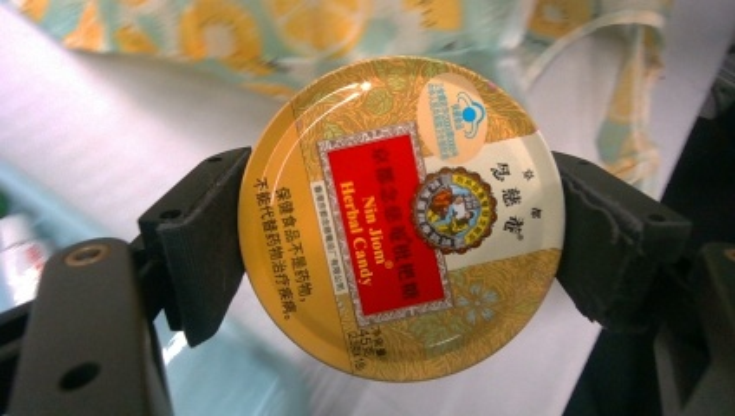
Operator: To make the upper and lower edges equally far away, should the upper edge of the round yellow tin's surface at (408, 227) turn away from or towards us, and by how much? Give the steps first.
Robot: Normal (right, down, forward): [0.04, 0.09, -0.99]
Result: turn it 8 degrees away from us
